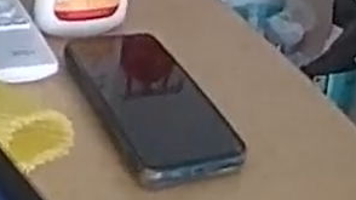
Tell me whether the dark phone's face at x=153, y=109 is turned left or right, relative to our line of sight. right
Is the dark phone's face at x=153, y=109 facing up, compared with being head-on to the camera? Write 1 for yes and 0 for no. 1
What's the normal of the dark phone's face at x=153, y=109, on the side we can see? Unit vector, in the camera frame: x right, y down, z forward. x=0.17, y=-0.85, z=-0.49
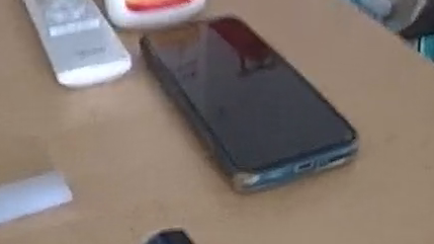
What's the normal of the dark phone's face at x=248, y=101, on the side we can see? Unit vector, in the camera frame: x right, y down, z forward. x=0.02, y=-0.83, z=-0.56
